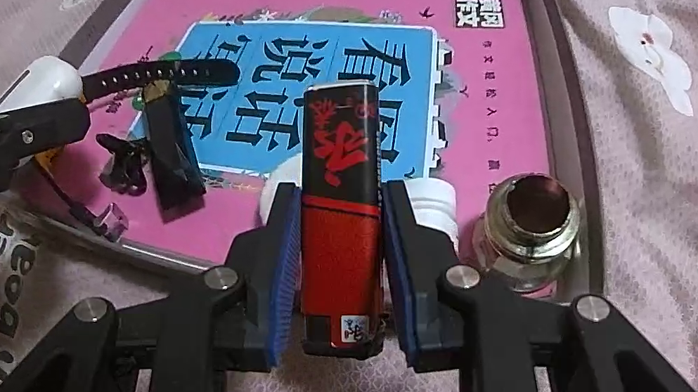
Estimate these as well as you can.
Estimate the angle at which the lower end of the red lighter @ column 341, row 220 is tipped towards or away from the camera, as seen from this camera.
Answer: towards by 5°
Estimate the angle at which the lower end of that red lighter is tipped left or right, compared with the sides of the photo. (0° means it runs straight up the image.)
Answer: 0°
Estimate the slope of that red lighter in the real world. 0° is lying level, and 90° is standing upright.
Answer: 16°
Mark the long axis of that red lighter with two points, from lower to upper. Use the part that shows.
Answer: column 342, row 358 and column 341, row 81
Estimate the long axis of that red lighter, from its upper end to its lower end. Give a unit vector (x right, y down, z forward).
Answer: x=0.00, y=0.99, z=-0.14
